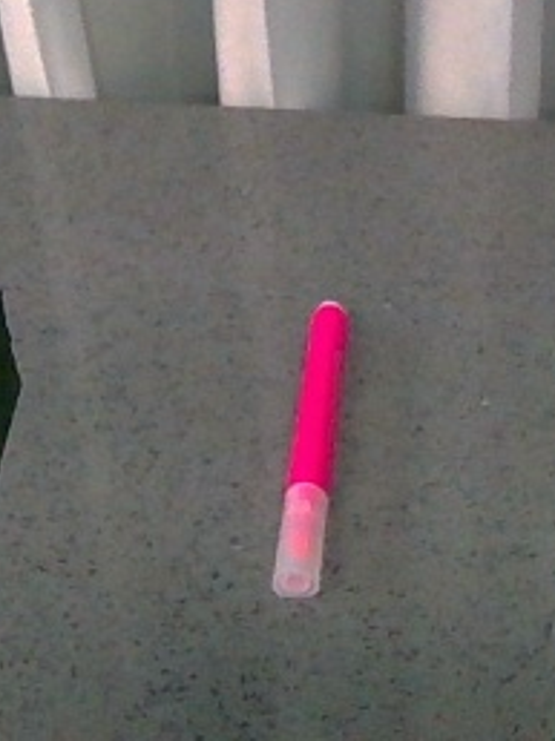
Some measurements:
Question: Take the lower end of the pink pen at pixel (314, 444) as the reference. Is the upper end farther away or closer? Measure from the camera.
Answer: farther away

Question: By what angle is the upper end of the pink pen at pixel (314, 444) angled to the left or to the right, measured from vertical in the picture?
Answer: right by 8°

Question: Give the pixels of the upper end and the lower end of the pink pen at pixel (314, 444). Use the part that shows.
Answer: (333, 302) and (294, 597)

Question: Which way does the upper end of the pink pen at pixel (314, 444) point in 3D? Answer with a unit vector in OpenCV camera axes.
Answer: [0.12, -0.69, 0.71]

